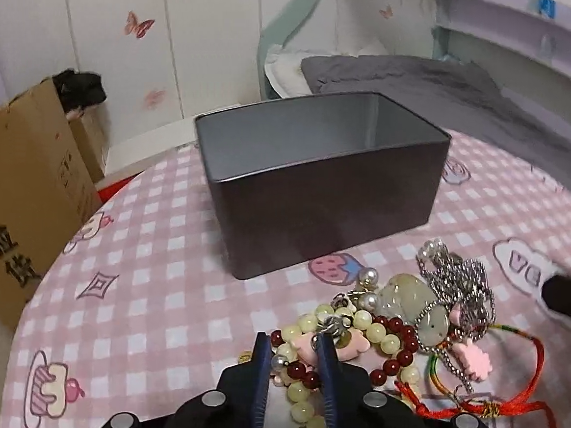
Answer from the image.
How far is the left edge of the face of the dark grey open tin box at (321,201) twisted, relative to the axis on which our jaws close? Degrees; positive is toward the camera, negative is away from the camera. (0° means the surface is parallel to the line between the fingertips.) 20
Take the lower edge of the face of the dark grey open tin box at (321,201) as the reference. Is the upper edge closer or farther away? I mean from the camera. closer
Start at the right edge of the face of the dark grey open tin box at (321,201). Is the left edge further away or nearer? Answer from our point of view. nearer
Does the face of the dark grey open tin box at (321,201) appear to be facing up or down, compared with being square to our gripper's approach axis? down
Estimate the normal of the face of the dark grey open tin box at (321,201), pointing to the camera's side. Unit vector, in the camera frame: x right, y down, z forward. x=0.33, y=0.59, z=-0.74
